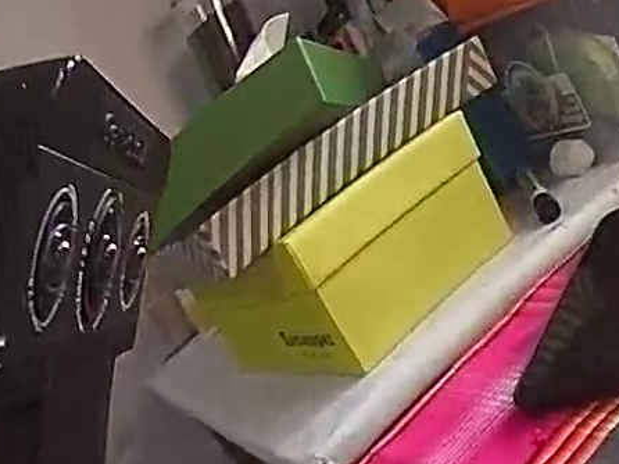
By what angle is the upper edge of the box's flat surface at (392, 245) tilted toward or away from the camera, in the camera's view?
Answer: 2 deg away from the camera
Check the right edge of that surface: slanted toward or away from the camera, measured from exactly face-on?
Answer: Away from the camera
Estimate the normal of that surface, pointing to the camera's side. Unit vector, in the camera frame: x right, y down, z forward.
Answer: (0.39, -0.06, -0.92)
